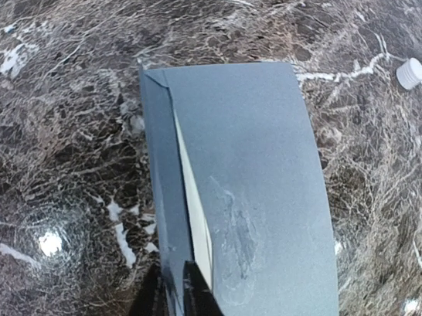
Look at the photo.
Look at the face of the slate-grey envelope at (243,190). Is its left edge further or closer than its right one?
closer
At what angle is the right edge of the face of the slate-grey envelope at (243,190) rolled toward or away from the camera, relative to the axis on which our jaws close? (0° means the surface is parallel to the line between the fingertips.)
5° away
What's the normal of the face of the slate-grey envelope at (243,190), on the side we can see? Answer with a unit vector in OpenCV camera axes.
x=0.22, y=-0.20, z=-0.96
